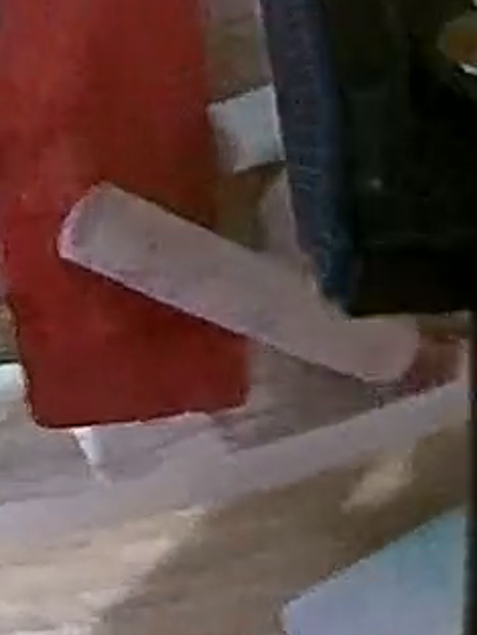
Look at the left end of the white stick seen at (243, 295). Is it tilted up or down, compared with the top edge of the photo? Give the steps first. Ends: left (74, 208); right (417, 371)
Result: Up
